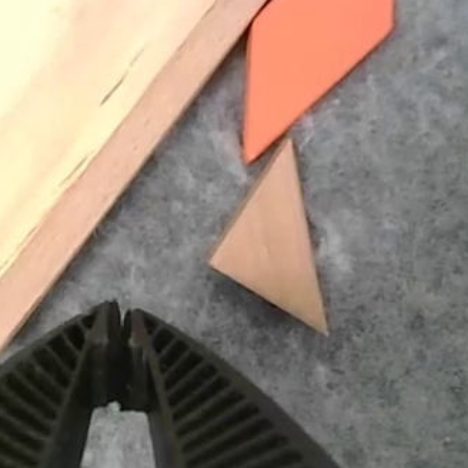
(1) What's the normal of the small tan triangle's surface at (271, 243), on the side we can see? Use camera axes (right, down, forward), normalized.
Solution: x=0.15, y=0.09, z=-0.98
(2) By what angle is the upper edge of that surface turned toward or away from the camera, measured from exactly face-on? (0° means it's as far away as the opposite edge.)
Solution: toward by 6°
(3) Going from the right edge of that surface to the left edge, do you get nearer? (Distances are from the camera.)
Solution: yes
